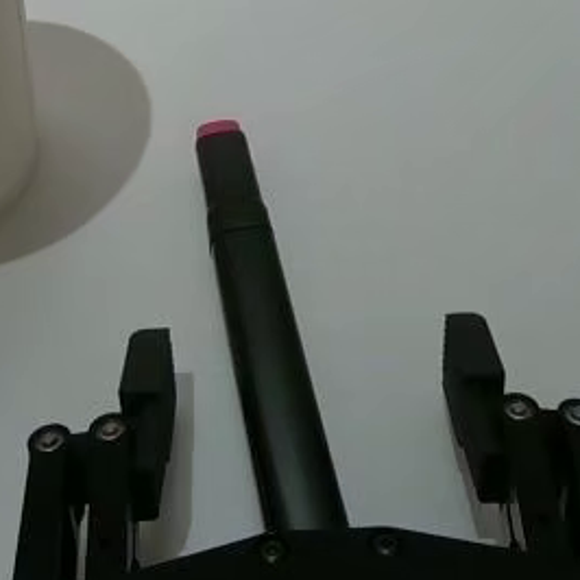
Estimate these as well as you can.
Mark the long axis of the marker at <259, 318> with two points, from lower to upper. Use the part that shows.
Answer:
<302, 537> and <220, 120>
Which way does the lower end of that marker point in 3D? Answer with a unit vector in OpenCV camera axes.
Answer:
(0.19, 0.83, -0.53)
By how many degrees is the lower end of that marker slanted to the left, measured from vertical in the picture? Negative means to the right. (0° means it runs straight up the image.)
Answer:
-11
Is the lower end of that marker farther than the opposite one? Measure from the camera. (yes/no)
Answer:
no
